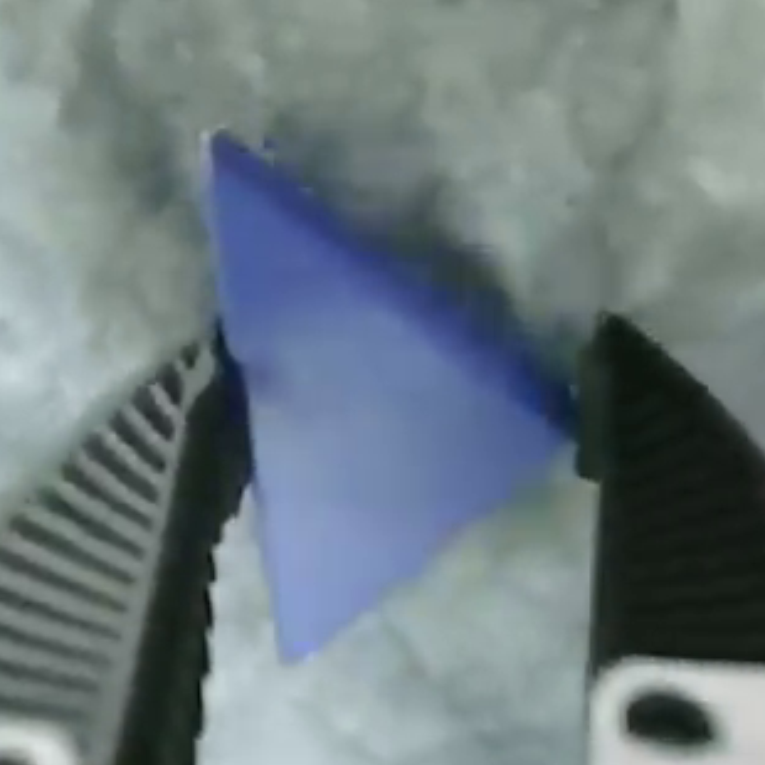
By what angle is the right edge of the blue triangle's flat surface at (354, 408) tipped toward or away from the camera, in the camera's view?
Toward by 3 deg
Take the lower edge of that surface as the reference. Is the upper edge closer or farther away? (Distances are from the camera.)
Closer
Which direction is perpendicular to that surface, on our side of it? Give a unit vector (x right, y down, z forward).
[-0.02, 0.55, -0.83]
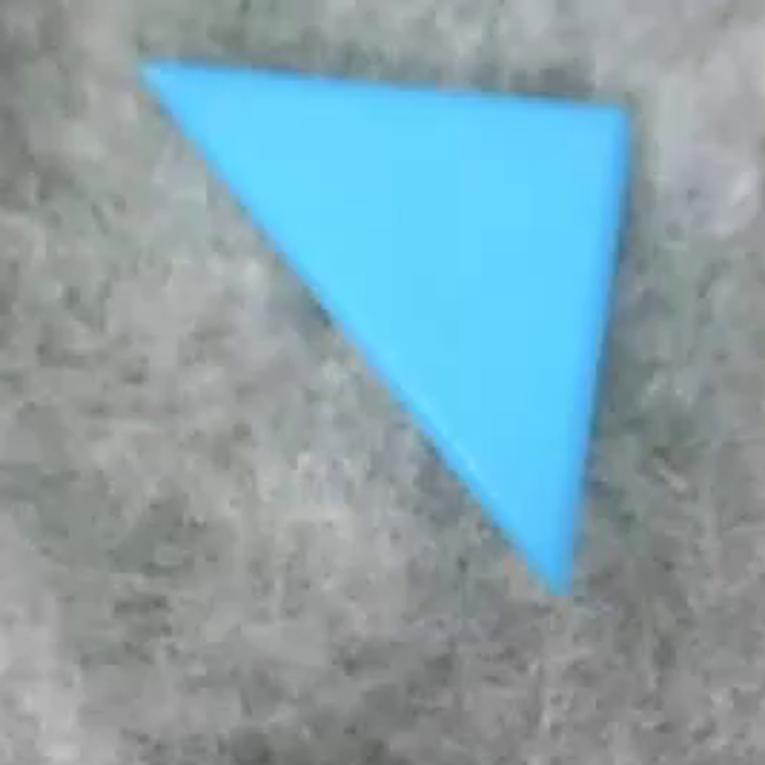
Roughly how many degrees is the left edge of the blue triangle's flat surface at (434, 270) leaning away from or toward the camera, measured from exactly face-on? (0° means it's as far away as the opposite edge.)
Away by 1 deg
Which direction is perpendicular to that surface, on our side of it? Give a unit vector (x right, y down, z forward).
[-0.06, 0.02, -1.00]
